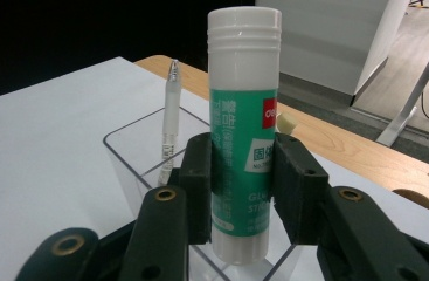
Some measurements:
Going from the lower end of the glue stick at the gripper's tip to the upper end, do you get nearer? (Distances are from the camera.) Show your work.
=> Ends: upper x=245, y=6; lower x=241, y=264
Axis, lower to upper (right, down, forward): [-0.01, -0.97, -0.25]
Result: yes
